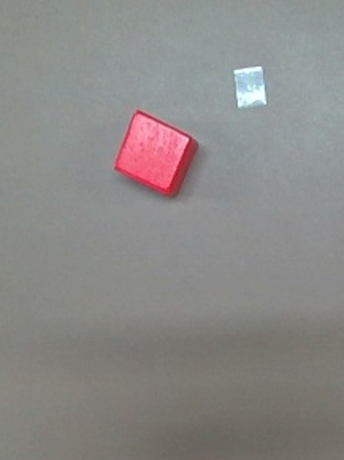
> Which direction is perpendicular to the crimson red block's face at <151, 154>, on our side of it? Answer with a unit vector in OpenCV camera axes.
[-0.11, 0.04, -0.99]
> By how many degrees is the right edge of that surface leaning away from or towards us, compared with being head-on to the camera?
8 degrees towards us.
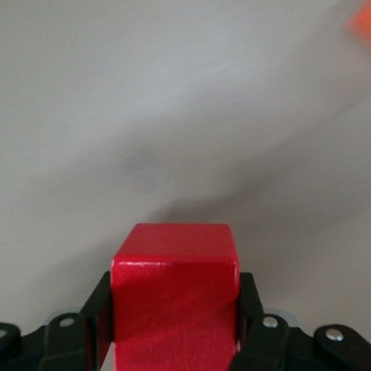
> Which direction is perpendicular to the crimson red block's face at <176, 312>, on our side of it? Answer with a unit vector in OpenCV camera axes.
[-0.06, 0.18, -0.98]
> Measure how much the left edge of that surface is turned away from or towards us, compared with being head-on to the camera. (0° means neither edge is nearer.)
5 degrees away from us.
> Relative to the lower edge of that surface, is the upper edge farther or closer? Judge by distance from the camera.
Closer.
